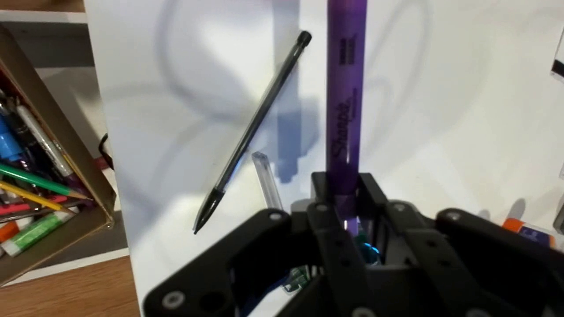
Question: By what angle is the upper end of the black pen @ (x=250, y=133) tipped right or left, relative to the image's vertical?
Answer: 29° right.

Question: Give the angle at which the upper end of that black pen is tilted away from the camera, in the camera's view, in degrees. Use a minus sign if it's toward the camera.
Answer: 3

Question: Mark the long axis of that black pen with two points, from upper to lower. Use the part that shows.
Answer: (x=307, y=31) and (x=193, y=233)

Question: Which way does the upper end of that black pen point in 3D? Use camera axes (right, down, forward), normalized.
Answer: x=0.48, y=-0.87, z=0.02

